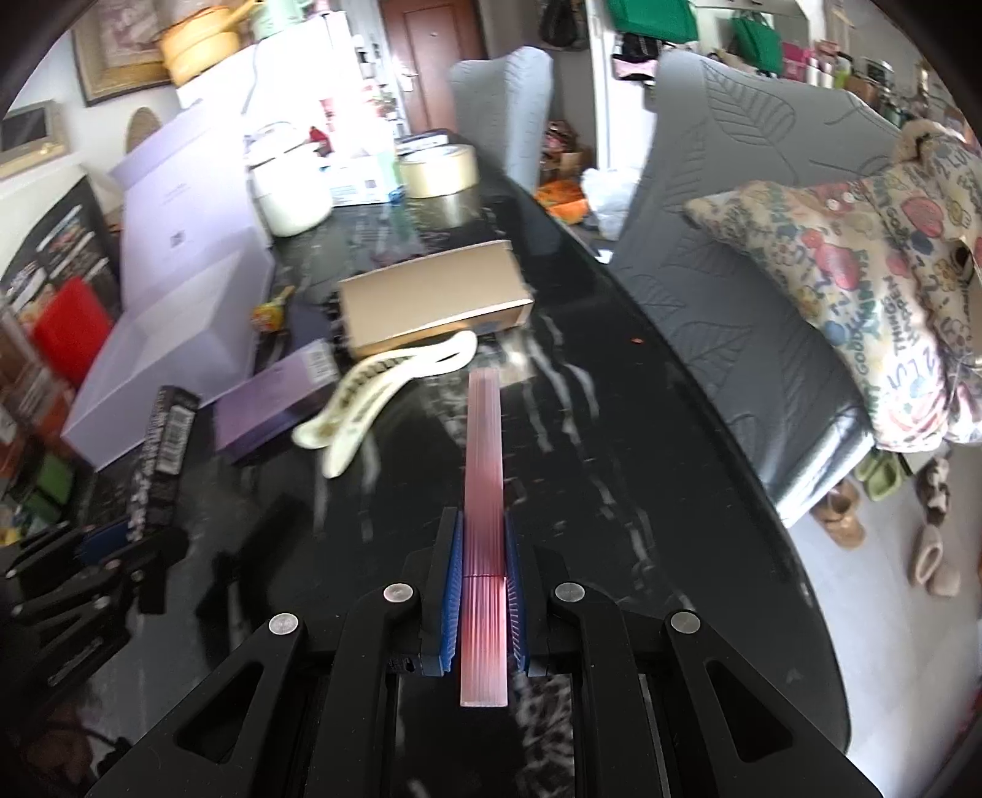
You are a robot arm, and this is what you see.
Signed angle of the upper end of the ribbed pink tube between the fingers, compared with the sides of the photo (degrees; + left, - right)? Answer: 0
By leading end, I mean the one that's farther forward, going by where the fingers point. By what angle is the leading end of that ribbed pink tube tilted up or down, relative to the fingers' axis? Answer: Up by 31 degrees
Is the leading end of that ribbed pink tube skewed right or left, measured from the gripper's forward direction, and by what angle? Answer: 0 degrees
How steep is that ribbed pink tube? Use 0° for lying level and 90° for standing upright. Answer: 7 degrees
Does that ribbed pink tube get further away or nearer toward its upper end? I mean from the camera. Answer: Further away
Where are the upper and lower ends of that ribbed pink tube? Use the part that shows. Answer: (484, 367) and (483, 707)
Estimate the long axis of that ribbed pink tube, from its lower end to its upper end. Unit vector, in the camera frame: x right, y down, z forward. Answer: (-0.01, -0.68, 0.73)
